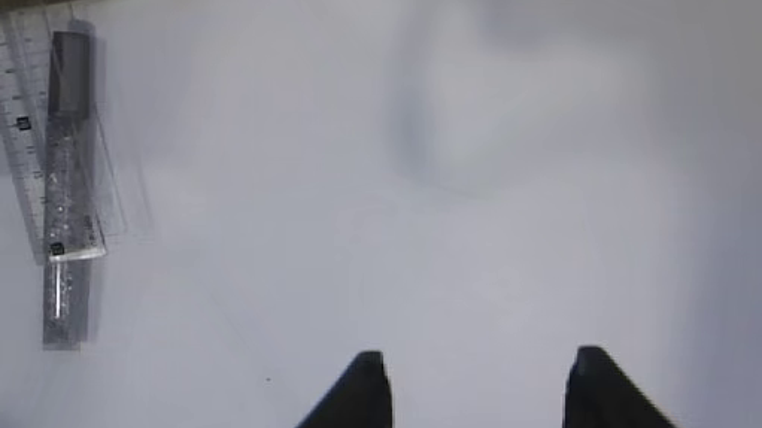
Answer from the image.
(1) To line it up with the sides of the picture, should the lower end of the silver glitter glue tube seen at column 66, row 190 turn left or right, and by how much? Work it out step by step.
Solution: Ends: lower column 64, row 348; upper column 67, row 31
Result: turn it 1 degree right
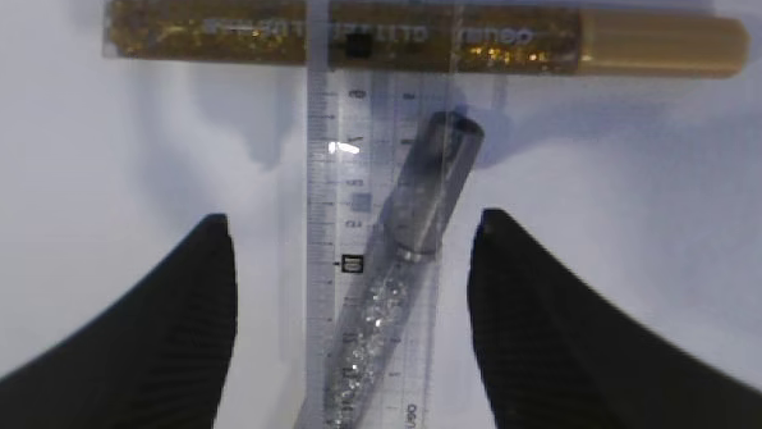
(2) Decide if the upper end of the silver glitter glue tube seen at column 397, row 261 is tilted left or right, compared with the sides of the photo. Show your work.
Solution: Ends: upper column 457, row 113; lower column 330, row 428
Result: right
